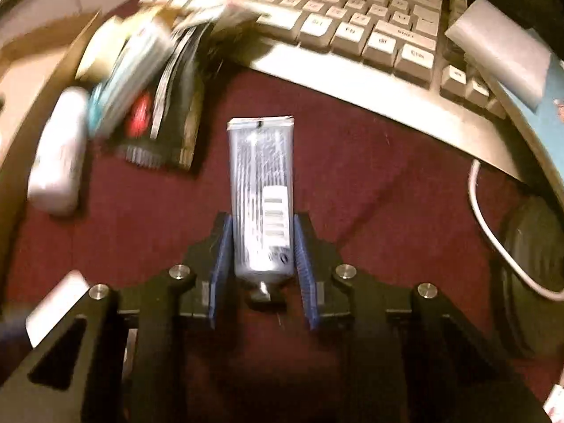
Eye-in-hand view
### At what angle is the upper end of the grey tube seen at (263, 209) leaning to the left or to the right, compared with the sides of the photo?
0°

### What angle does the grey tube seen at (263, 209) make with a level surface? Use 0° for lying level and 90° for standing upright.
2°

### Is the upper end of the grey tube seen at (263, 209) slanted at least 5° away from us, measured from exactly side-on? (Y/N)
Y

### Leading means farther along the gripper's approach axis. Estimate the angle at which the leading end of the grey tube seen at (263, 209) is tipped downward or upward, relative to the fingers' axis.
44° up

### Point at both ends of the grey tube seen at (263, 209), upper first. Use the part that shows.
(263, 116) and (263, 301)

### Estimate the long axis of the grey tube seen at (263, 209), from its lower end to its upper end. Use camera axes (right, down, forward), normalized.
(-0.03, -0.95, 0.31)

